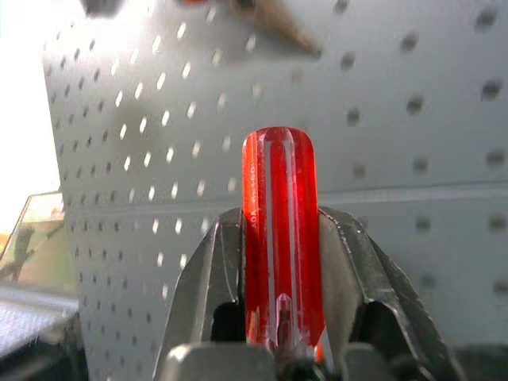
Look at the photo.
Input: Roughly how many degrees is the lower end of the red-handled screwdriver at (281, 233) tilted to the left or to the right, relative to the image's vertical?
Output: 2° right
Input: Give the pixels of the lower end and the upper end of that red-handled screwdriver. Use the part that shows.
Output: (285, 348) and (276, 127)
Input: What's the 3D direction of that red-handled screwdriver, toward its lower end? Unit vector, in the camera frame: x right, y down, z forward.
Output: [0.02, 0.97, -0.23]
